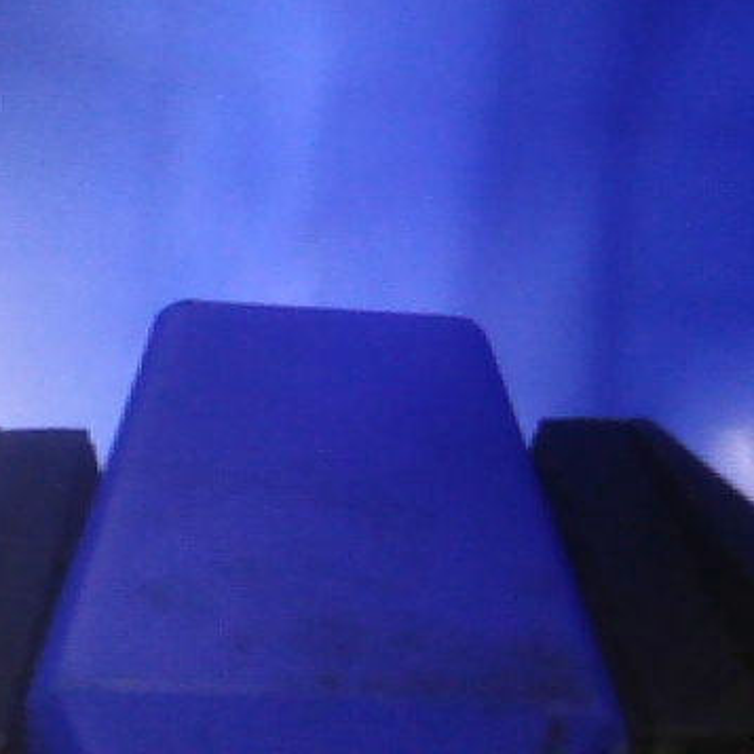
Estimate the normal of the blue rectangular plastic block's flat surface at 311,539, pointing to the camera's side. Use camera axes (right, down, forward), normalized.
x=0.06, y=-0.84, z=-0.55

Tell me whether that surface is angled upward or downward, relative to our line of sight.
up

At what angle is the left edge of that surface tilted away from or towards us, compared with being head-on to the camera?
3° towards

